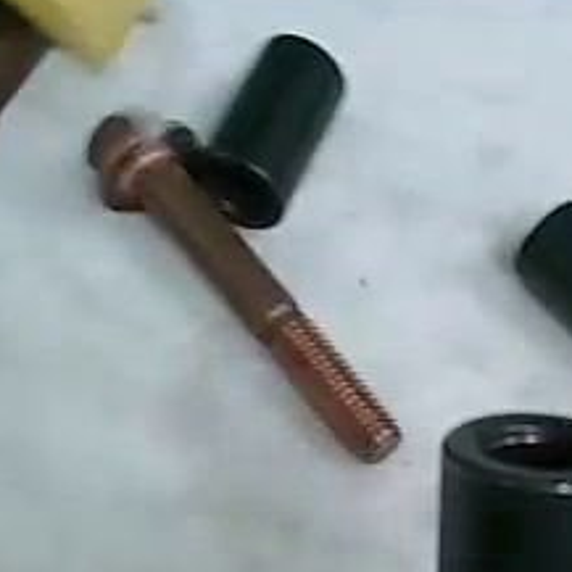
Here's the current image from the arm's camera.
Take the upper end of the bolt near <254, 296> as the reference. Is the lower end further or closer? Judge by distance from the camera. closer
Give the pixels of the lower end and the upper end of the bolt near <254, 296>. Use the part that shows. <392, 451> and <99, 122>
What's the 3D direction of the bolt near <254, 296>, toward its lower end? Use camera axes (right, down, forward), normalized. (0.59, 0.67, -0.45)
